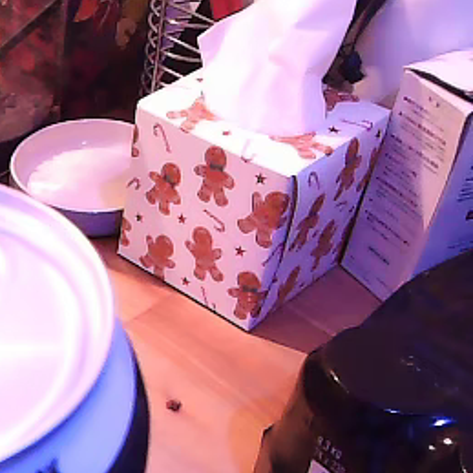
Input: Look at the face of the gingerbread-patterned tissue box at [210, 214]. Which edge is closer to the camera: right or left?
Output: The right edge.
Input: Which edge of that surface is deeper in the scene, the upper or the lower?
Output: The lower edge.
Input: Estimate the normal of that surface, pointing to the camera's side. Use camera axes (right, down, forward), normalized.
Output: x=-0.58, y=0.43, z=-0.69
